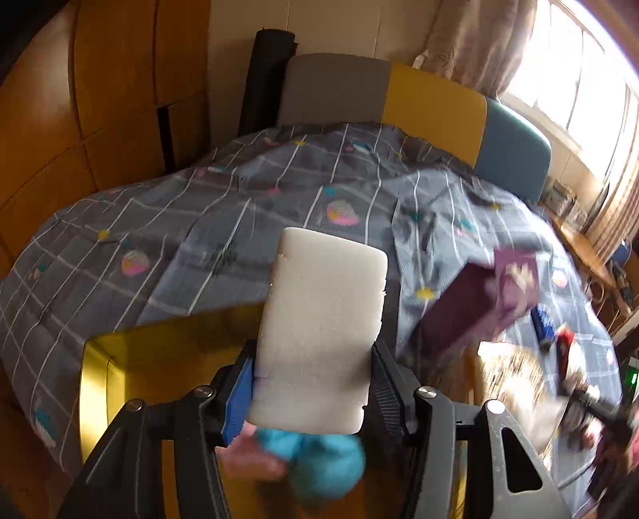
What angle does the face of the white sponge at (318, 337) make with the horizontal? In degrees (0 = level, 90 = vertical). 26 degrees.
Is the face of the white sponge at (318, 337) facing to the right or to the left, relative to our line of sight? To the right.
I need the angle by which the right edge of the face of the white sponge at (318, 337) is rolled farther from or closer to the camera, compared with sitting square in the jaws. Farther from the camera by 8 degrees.
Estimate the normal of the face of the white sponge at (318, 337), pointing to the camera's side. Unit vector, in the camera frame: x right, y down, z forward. x=0.18, y=-0.29, z=-0.94
